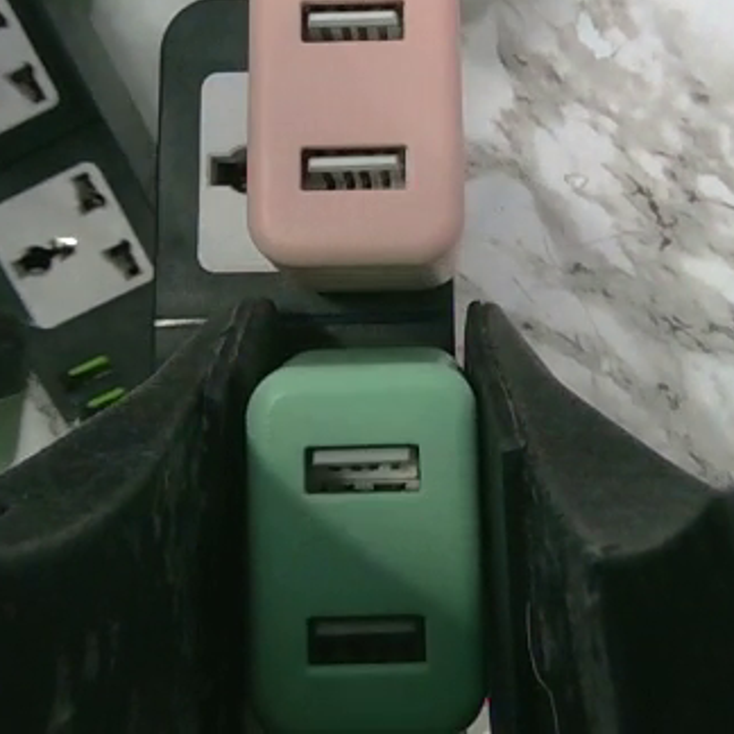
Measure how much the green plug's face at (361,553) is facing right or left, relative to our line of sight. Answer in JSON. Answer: {"direction": "left", "degrees": 8}
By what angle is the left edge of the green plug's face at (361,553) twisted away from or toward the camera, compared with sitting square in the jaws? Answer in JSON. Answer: {"direction": "away", "degrees": 5}
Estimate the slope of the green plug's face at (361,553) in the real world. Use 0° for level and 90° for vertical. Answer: 2°
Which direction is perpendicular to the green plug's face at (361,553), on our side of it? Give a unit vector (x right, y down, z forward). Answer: x=-0.13, y=0.04, z=-0.99
